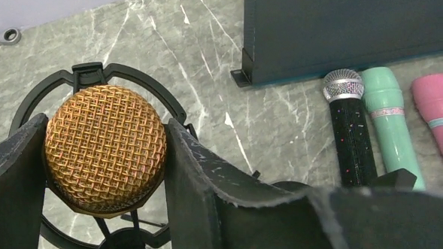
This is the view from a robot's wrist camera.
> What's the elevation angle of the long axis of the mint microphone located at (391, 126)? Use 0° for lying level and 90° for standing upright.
7 degrees
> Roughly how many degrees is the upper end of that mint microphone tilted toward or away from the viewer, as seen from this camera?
8 degrees away
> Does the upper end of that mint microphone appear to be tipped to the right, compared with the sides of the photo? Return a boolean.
false
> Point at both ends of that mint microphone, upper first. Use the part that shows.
(375, 67) and (409, 189)
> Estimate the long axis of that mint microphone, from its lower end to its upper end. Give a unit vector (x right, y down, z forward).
[-0.09, -0.98, 0.18]
